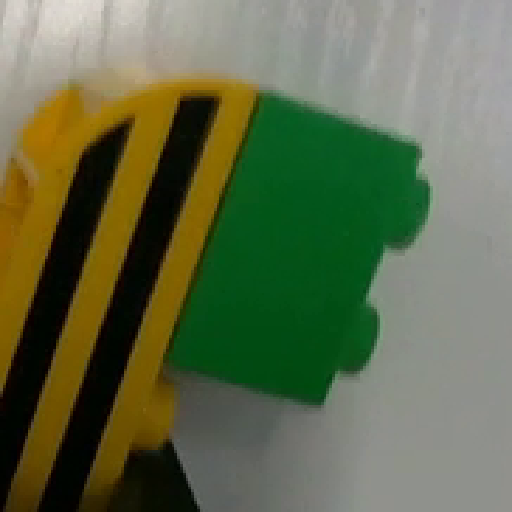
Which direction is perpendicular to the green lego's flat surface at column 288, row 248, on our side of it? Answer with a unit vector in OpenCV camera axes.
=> x=0.25, y=0.18, z=-0.95
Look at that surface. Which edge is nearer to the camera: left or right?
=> the left edge
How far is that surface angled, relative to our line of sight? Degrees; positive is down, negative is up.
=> 10
